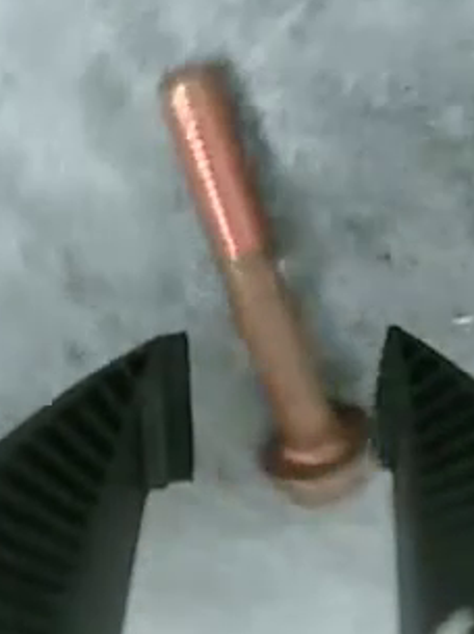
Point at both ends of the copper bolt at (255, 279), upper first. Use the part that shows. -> (180, 68) and (334, 499)
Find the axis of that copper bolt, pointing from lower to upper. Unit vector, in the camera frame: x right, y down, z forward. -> x=-0.30, y=-0.80, z=-0.52
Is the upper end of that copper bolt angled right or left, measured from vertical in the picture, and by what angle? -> 20 degrees left
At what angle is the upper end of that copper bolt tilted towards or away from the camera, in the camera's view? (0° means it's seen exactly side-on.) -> 32 degrees towards
